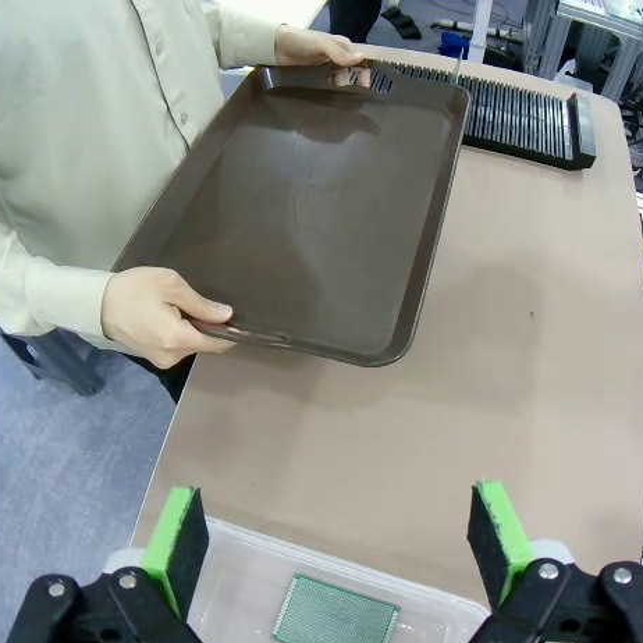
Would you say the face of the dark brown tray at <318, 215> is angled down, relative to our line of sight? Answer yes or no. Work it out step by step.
Normal (right, down, forward): (-0.11, -0.48, -0.87)
Result: no

